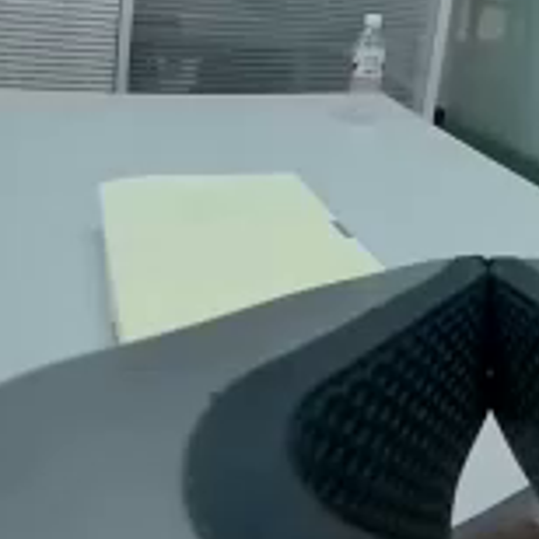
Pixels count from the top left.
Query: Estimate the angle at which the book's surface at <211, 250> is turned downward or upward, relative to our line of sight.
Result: 59° up
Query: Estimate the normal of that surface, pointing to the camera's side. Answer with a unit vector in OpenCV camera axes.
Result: (0.03, -0.84, -0.54)
